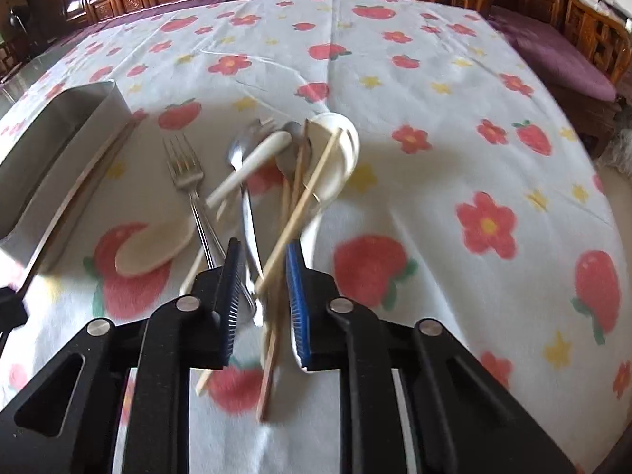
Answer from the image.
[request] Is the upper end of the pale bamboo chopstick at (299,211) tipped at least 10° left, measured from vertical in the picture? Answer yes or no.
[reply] no
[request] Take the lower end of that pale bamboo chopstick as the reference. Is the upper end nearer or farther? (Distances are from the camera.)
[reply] farther
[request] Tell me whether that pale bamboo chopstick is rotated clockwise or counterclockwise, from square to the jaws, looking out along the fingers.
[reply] clockwise
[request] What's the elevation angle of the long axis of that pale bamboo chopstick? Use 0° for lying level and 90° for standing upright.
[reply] 9°
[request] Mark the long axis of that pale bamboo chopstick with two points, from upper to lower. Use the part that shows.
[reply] (338,127) and (256,294)
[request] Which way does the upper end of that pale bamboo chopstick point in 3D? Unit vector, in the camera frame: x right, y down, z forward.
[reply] x=0.40, y=-0.87, z=0.28
